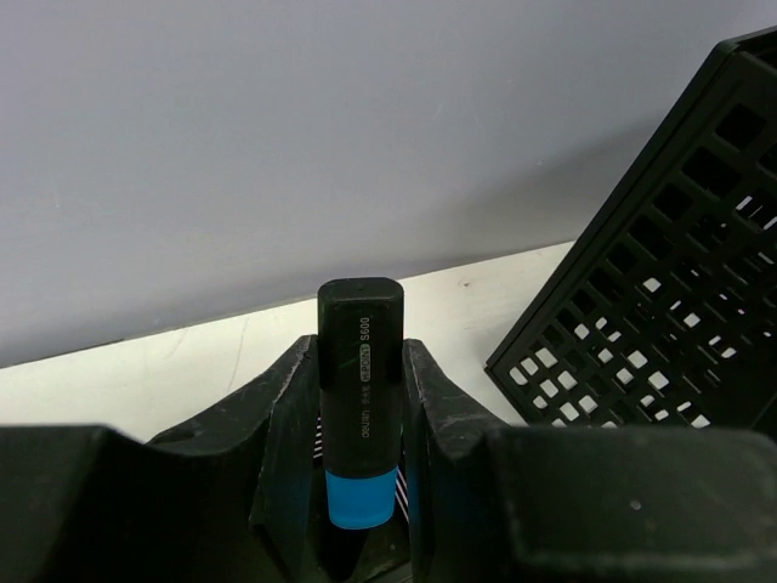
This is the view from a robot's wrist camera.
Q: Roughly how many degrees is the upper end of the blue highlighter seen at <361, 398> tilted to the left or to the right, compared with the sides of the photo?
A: 1 degree left.
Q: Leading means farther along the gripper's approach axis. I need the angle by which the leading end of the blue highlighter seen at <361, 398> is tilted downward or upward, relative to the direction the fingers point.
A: 60 degrees up.
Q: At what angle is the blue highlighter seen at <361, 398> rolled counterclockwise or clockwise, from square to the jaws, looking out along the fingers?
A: 0 degrees.
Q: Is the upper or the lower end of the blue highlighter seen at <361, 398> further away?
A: Lower.
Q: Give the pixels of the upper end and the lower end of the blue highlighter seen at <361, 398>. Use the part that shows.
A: <359, 278> and <364, 528>
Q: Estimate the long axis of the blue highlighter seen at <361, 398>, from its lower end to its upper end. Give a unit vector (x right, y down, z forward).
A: x=0.00, y=-0.94, z=-0.34
